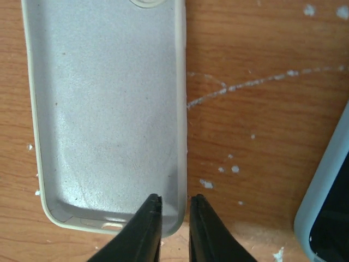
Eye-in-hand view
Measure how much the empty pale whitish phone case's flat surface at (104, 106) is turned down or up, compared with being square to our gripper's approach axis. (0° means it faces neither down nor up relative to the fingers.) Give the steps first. Normal (right, down, forward): (-0.18, 0.11, -0.98)
Fingers: (0.01, -0.47, 0.88)
Result: Up by 22°
